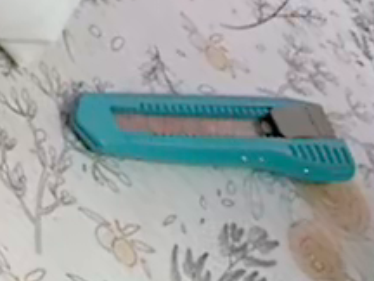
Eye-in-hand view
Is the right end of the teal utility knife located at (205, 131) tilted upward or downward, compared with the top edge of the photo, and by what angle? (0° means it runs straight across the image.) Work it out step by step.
Ends: right (352, 143); left (70, 120)
Result: Down by 5°

